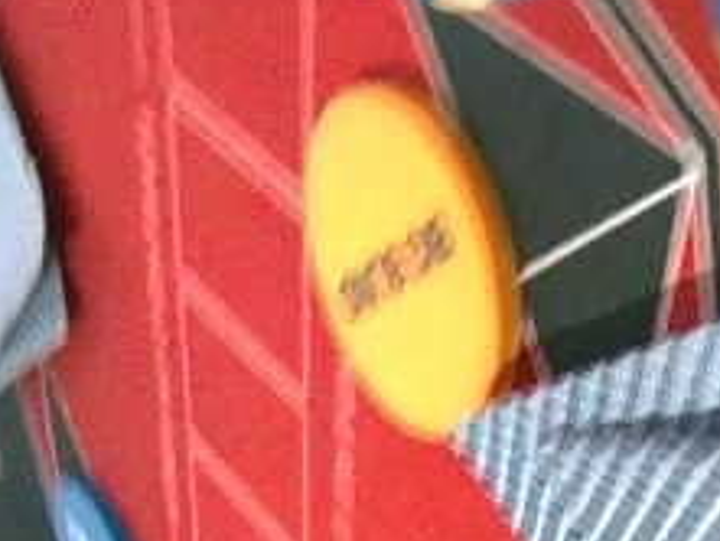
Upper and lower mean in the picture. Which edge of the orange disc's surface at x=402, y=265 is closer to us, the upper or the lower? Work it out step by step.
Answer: Normal (right, down, forward): (-0.87, 0.20, -0.45)
Result: The upper edge
